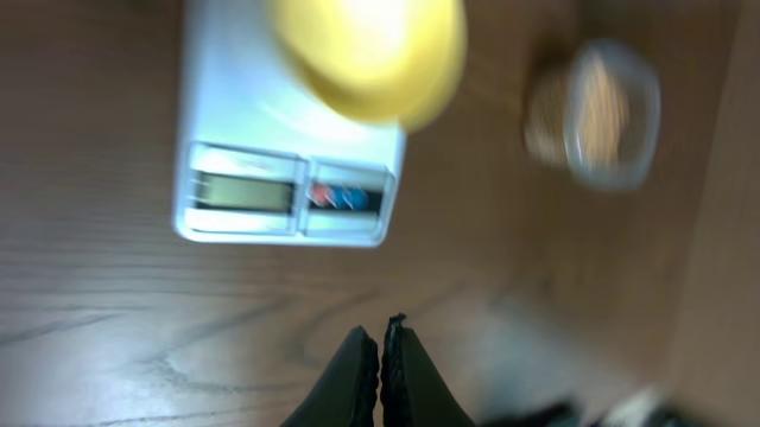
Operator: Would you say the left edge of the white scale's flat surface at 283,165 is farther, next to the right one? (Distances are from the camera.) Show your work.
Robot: Normal (right, down, forward): [0.53, 0.28, -0.80]
Result: No.
